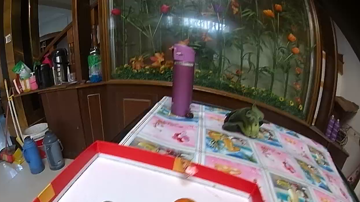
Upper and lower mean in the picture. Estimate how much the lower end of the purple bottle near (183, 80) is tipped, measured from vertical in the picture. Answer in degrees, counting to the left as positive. 3
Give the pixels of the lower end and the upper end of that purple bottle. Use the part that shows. (180, 116) and (183, 44)
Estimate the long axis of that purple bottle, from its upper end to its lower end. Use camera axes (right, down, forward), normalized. (-0.09, 0.97, 0.24)
